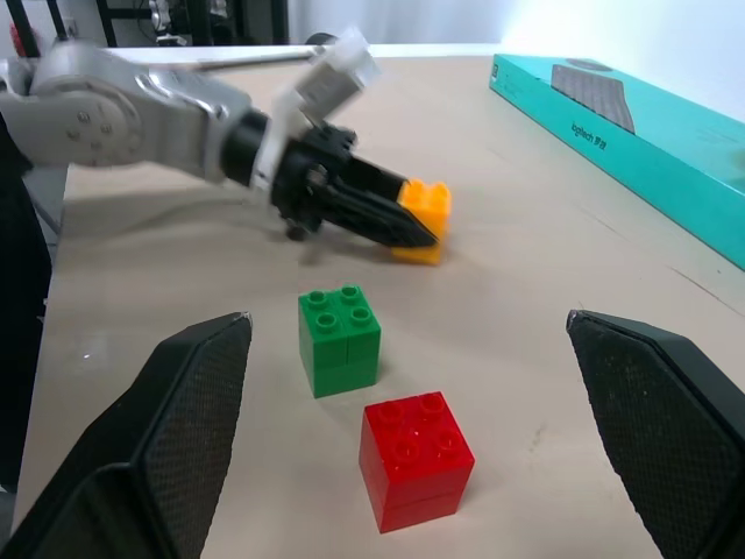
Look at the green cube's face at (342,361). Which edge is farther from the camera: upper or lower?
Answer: The lower edge.
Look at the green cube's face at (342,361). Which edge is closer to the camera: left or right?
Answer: The left edge.
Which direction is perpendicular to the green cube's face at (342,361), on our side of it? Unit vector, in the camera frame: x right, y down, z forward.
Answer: (0.32, 0.59, -0.74)
